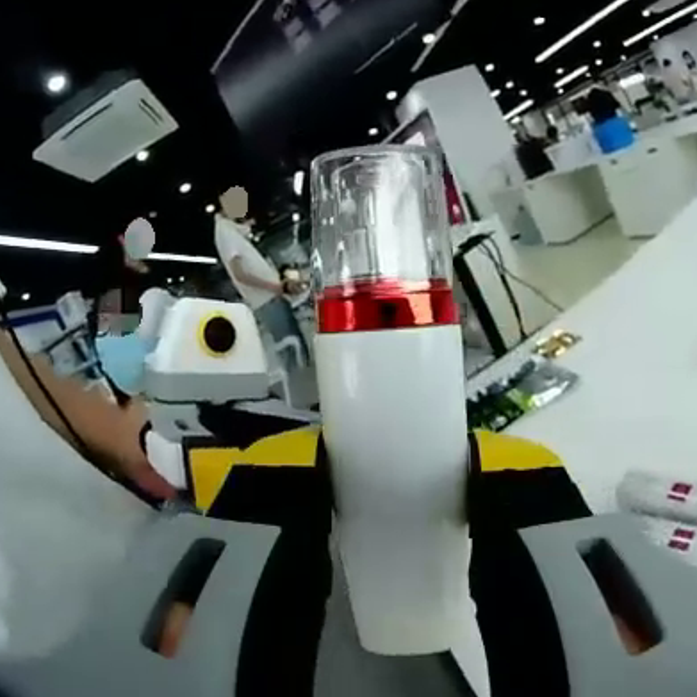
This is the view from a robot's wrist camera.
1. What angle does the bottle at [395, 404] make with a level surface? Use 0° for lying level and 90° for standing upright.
63 degrees
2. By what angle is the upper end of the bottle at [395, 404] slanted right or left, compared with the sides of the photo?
Left by 5 degrees
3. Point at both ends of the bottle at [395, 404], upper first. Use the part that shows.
[376, 145] and [418, 654]
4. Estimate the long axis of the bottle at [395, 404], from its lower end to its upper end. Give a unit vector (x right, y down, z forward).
[-0.07, -1.00, -0.06]
